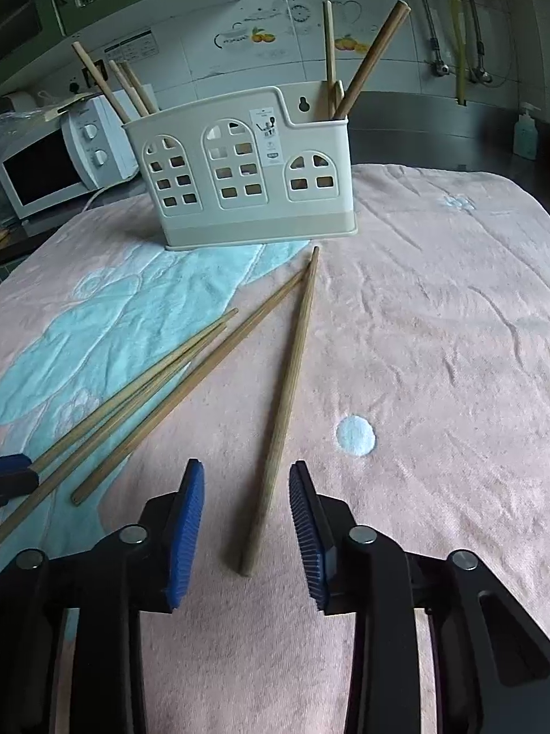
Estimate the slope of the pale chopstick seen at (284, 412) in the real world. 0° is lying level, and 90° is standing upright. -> 1 deg
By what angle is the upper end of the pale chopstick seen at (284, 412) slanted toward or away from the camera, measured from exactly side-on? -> 42 deg away
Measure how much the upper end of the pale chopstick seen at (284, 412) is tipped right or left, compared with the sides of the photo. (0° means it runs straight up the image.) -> 12 deg right
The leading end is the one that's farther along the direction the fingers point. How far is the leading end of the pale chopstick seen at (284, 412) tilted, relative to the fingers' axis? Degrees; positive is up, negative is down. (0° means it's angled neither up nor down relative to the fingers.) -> 39
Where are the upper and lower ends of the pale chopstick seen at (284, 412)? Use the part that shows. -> (316, 246) and (244, 576)
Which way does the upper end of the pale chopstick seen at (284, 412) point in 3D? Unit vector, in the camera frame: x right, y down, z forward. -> x=0.19, y=-0.75, z=0.63
